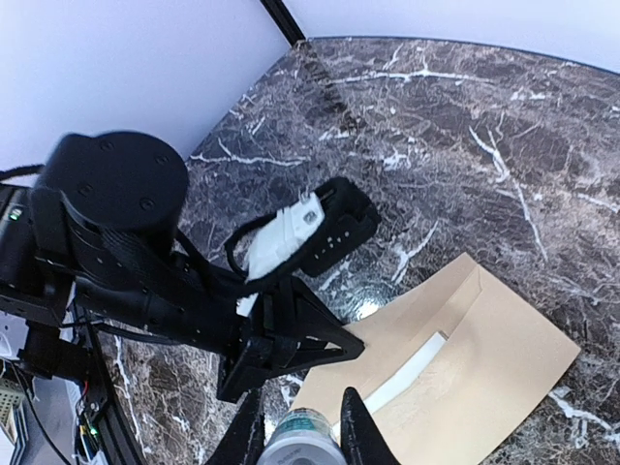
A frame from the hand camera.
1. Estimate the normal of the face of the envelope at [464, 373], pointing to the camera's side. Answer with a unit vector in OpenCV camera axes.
x=-0.44, y=-0.48, z=-0.76
